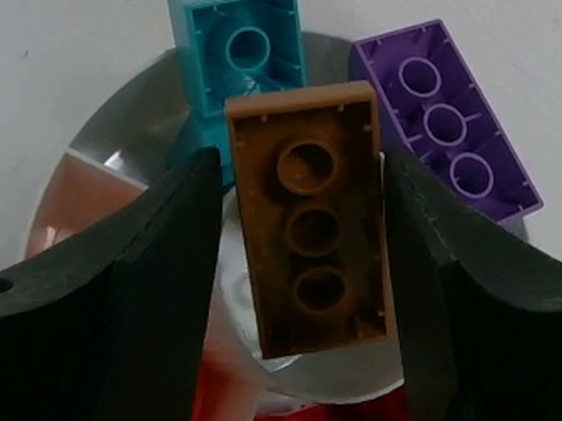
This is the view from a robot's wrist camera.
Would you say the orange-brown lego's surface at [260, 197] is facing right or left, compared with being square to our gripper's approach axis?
right
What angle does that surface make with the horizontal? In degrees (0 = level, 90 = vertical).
34°
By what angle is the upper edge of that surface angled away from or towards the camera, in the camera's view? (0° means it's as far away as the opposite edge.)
towards by 21°
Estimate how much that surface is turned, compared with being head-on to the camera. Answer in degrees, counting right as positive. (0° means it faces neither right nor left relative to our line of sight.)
1
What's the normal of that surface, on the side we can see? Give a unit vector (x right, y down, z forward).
x=0.05, y=0.38, z=-0.92
